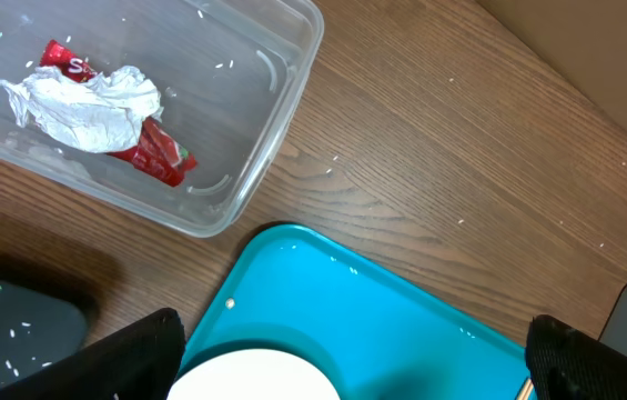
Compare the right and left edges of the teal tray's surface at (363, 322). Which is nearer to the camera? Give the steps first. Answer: Normal (right, down, forward): x=0.15, y=0.04, z=-0.99
Result: the left edge
